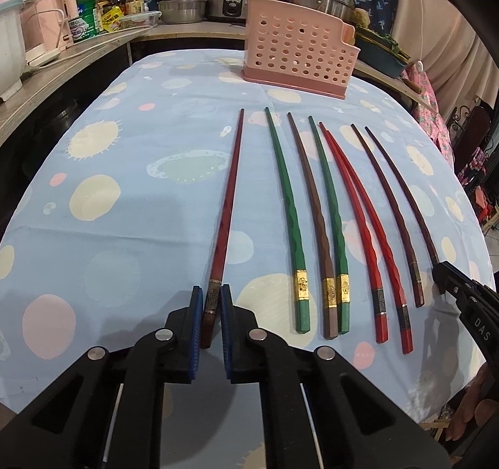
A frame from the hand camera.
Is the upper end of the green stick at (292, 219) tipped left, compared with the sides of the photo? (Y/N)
Y
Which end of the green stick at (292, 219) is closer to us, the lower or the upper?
the lower end
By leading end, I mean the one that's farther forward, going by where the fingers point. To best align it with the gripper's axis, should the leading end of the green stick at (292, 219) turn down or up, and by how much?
turn it down by 45 deg
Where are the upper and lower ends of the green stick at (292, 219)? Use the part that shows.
(265, 107) and (303, 333)
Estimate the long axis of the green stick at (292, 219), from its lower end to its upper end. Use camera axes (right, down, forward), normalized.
[-0.04, -0.87, 0.49]
